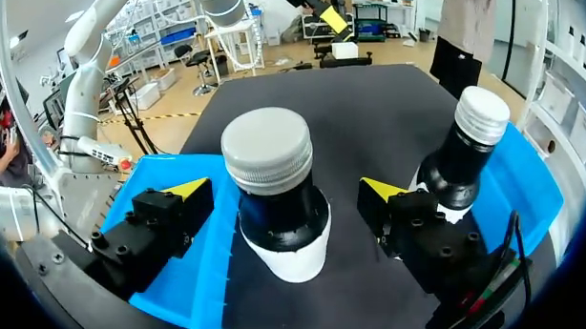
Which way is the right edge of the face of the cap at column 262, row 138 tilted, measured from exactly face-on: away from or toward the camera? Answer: Toward the camera
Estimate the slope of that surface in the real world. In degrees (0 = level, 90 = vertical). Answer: 3 degrees
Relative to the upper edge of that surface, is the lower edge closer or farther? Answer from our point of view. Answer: Closer
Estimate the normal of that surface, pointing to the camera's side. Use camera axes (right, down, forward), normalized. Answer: [-0.08, -0.63, -0.77]
